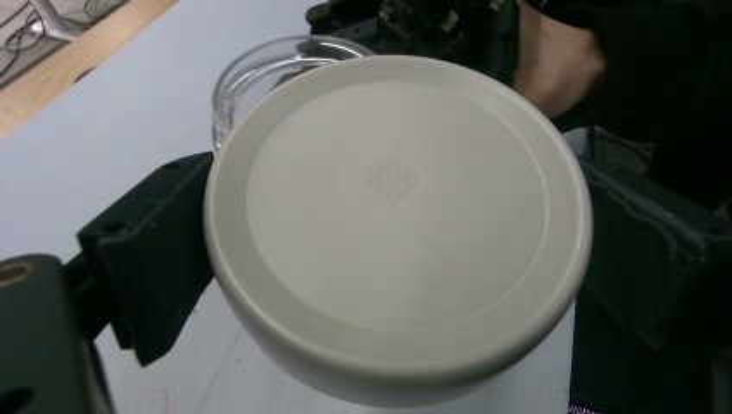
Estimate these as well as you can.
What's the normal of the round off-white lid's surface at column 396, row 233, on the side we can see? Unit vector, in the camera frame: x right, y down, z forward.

x=-0.01, y=-0.47, z=-0.88

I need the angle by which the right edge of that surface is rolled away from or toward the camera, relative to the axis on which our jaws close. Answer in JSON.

{"direction": "none", "degrees": 0}

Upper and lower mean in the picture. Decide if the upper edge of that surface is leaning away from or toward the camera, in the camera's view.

away

